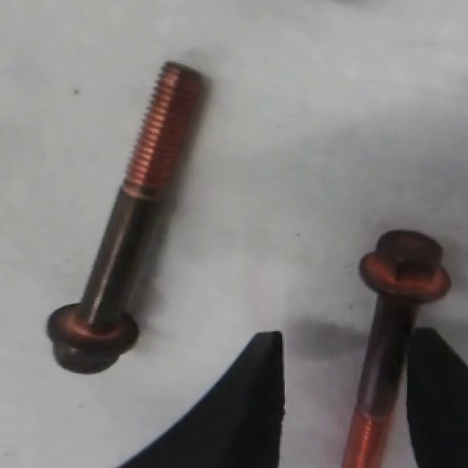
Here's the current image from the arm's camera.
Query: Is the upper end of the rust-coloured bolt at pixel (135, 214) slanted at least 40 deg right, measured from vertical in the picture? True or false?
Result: False.
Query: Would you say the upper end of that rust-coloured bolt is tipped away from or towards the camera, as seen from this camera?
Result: Towards the camera.
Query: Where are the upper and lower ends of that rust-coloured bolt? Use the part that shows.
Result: (185, 67) and (80, 373)
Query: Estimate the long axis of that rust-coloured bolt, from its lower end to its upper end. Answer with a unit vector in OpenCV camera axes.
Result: x=0.33, y=-0.88, z=-0.34
